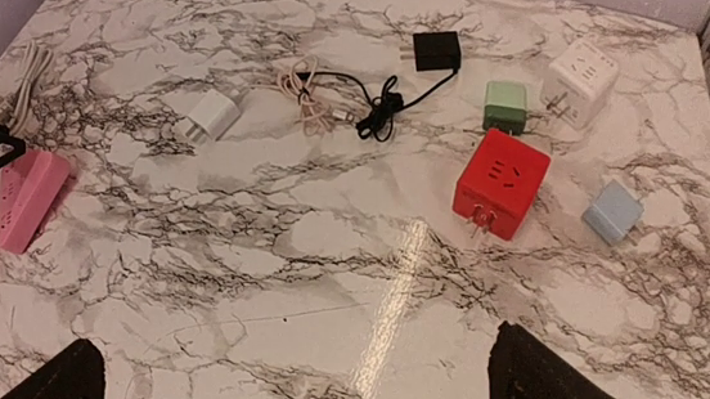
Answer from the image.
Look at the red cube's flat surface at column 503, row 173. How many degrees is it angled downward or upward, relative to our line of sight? 27° up.
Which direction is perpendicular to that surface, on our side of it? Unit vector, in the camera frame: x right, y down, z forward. (-0.10, -0.39, -0.91)
